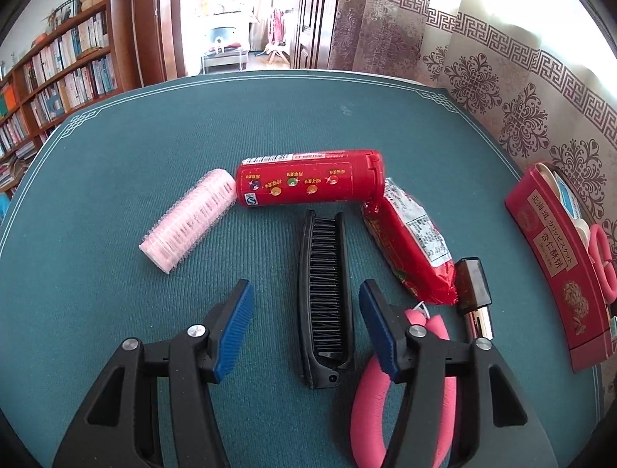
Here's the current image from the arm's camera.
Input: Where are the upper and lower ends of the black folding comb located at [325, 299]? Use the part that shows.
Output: [322, 210] and [327, 388]
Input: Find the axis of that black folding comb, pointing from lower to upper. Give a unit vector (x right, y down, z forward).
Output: (0.00, -0.83, 0.56)
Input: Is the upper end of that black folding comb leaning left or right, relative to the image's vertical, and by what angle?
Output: 2° left
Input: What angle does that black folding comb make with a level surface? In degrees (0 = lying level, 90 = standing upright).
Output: 1°
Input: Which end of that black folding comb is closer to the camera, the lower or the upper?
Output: The lower end
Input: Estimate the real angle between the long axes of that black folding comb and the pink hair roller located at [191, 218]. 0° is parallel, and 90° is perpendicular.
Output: 26°
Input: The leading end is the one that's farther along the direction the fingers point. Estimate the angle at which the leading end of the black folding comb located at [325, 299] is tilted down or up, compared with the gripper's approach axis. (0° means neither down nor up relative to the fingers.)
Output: 39° up
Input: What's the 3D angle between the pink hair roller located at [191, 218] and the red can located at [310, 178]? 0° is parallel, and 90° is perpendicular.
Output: 65°
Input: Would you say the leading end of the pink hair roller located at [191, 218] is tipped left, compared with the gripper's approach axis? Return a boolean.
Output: False
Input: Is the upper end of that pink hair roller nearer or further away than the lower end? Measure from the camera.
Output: Further away
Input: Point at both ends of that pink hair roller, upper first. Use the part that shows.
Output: [231, 175] and [153, 263]
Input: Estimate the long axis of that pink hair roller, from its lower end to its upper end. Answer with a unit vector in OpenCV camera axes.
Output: (0.44, -0.74, 0.51)
